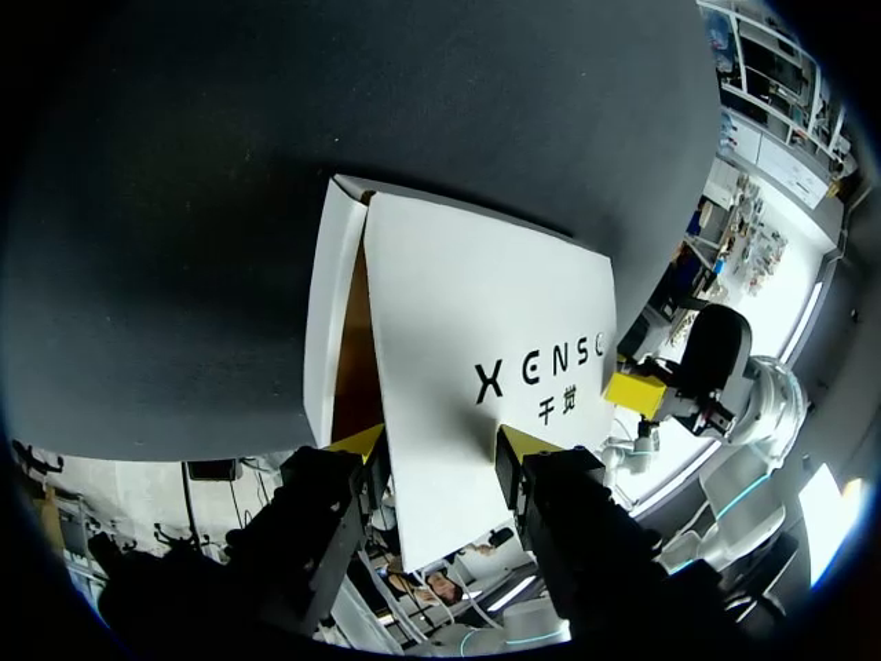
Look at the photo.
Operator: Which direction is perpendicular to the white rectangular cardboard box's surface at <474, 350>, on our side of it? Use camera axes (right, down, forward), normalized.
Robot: (0.62, 0.07, -0.78)
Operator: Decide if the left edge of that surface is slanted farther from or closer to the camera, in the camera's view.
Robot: closer
